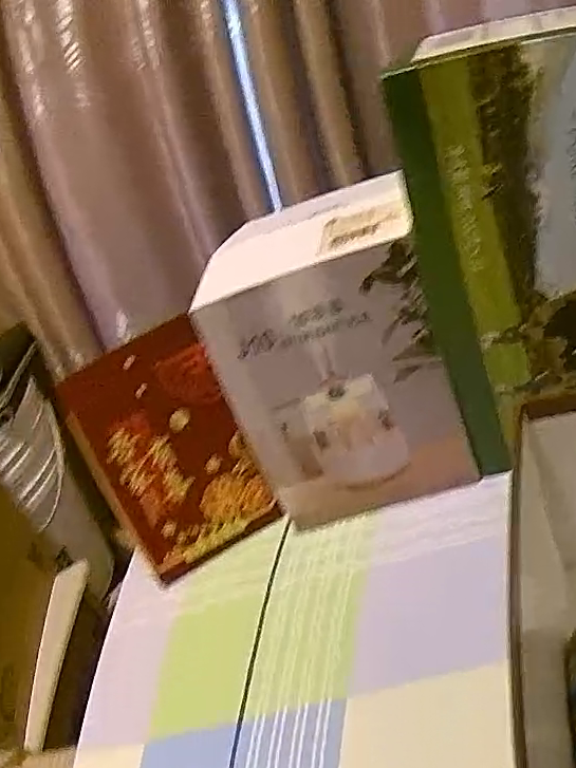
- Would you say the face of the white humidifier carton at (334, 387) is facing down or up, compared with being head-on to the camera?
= Down.
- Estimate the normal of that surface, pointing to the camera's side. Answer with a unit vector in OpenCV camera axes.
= [-0.14, 0.53, -0.84]
